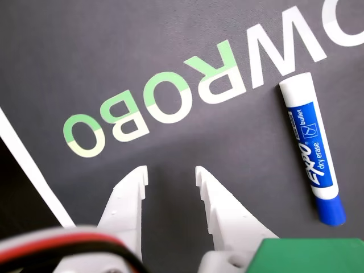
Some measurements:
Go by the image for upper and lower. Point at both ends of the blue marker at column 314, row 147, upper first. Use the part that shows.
column 293, row 76 and column 335, row 226
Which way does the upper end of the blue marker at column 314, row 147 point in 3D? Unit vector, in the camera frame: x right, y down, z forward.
[-0.40, -0.89, -0.21]
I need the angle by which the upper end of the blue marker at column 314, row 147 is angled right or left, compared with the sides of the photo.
16° left.
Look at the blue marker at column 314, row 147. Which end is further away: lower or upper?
Lower.
